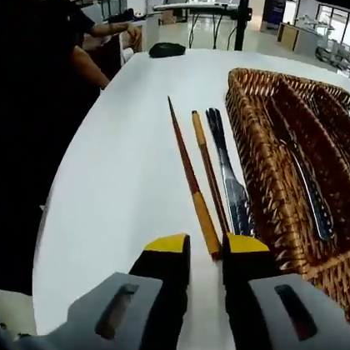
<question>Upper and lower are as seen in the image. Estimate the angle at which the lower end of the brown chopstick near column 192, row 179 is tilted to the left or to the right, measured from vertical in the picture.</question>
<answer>To the right by 17°.</answer>
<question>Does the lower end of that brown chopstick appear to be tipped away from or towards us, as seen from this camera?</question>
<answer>Towards us.</answer>
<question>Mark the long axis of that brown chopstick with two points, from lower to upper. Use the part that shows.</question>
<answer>column 218, row 259 and column 168, row 98</answer>
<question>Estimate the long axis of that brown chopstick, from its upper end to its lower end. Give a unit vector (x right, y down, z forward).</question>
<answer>[0.19, 0.79, -0.59]</answer>
